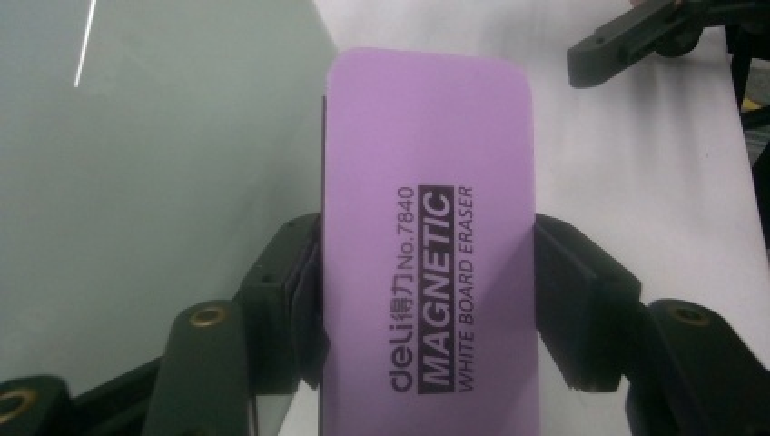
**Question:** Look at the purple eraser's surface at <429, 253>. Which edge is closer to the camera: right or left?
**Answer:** The left edge.

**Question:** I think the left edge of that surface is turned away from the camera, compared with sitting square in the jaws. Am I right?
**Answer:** Nope.

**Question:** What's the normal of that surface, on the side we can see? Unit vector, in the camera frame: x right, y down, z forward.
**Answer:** x=0.16, y=-0.10, z=-0.98

